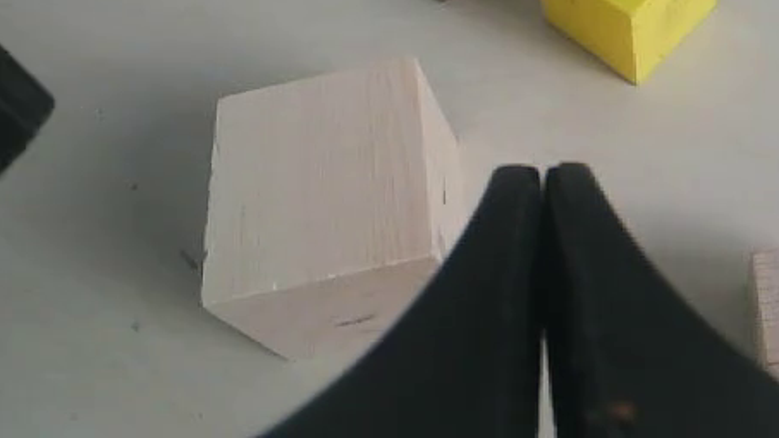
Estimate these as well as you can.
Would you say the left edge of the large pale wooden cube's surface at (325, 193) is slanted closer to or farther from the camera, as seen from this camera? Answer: farther from the camera
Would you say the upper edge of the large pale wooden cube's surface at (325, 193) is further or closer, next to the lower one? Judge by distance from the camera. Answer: further
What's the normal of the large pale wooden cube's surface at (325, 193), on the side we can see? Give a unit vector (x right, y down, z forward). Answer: [-0.25, -0.34, -0.90]
